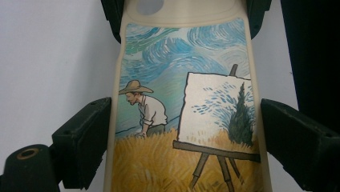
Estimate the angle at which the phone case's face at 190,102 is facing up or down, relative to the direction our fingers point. 34° up
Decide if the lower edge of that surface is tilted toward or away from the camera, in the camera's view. toward
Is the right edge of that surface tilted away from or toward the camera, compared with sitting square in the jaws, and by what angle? 1° toward
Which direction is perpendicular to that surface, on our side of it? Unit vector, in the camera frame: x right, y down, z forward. [-0.01, -0.28, -0.96]
